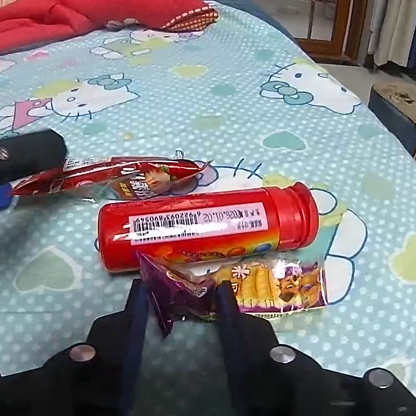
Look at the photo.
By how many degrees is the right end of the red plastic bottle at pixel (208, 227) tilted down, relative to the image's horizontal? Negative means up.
-6
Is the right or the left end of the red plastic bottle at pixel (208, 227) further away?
The right end.
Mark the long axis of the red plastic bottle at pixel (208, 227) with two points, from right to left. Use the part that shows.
(318, 215) and (97, 237)
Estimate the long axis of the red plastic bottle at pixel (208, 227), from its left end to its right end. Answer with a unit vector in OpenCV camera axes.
[0.98, -0.09, 0.17]
